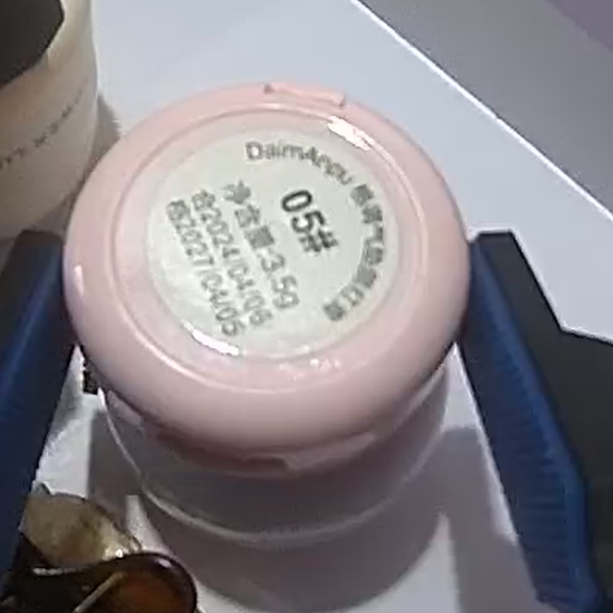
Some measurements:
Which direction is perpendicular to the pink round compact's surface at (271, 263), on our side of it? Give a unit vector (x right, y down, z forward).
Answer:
[0.03, -0.34, -0.94]
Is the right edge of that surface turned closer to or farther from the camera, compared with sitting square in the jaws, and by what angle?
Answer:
Closer by 1°
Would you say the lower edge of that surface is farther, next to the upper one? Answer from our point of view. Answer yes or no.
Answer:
No
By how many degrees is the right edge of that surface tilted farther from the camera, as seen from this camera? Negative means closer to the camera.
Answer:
0
